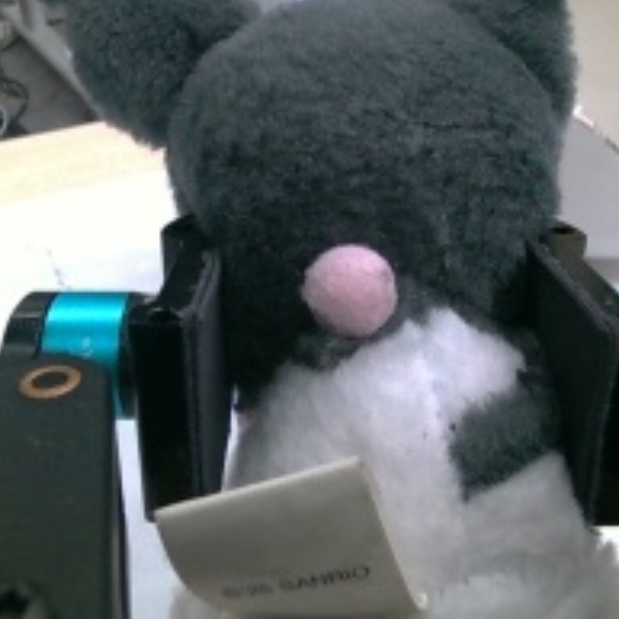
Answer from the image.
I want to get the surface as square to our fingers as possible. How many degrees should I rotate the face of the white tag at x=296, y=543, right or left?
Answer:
turn it right by 2°
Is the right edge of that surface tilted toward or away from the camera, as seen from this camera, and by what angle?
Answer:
toward the camera by 3°
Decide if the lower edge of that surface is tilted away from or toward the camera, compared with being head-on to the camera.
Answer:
away from the camera
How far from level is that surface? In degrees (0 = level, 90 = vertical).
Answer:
62°
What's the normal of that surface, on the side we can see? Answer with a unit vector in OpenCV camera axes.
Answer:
(-0.02, 0.32, -0.95)
